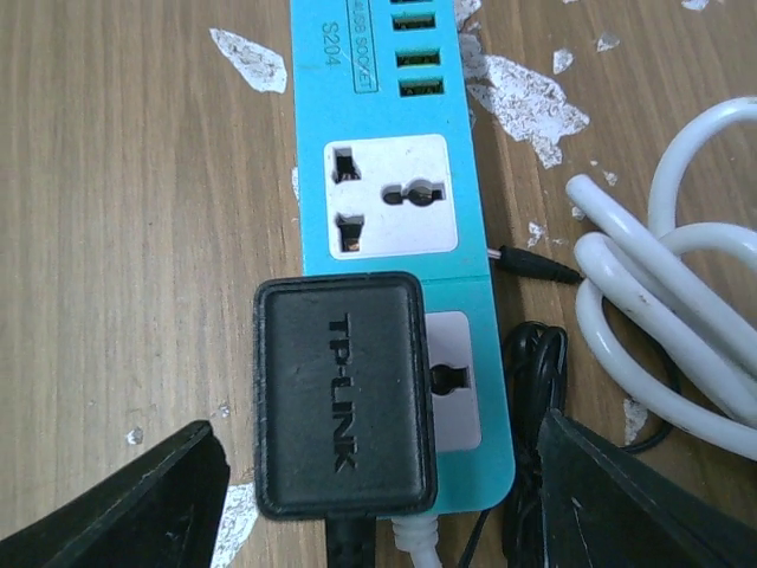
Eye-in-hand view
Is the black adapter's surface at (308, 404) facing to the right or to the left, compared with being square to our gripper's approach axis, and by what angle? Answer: 1° to the right
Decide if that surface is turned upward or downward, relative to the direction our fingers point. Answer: Upward
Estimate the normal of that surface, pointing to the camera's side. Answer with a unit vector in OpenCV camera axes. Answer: [0.00, -0.21, -0.98]
